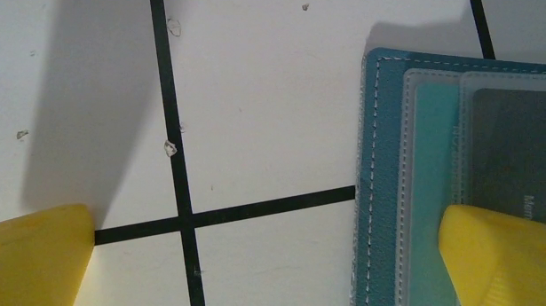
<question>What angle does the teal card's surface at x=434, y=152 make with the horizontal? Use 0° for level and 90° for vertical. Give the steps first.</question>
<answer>Normal (right, down, forward): [0.00, 0.01, -1.00]
Up: [0.11, 0.05, -0.99]
Result: 7°</answer>
